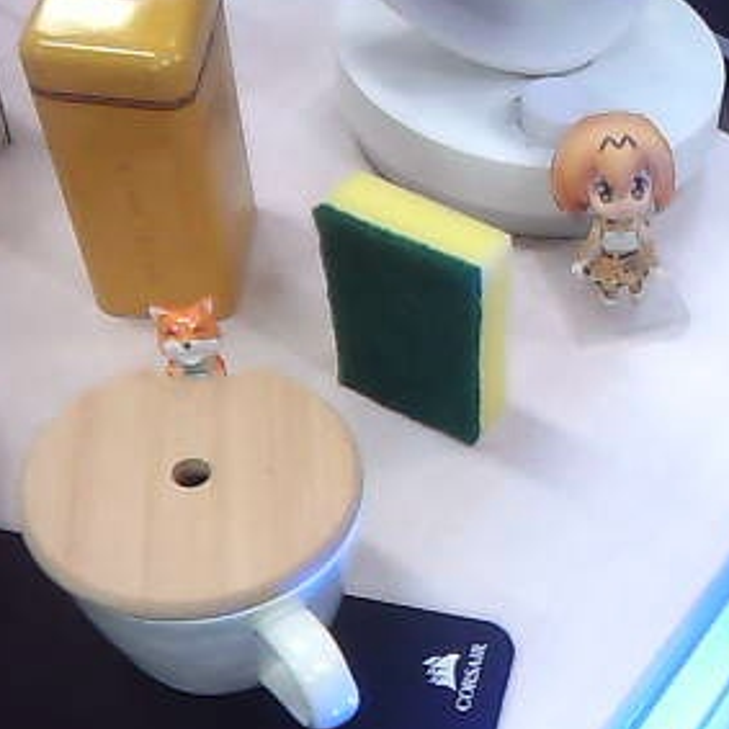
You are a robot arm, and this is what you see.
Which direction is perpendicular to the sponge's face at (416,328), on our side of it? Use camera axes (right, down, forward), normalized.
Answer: [-0.52, 0.64, -0.57]
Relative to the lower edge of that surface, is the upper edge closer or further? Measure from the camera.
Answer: closer
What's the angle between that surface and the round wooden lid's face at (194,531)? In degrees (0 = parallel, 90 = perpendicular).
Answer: 89 degrees
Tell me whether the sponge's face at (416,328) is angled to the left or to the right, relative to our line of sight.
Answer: to the left
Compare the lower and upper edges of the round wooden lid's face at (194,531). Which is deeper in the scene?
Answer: the upper edge
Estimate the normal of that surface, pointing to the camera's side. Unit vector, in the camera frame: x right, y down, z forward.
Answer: [-0.05, -0.68, -0.73]
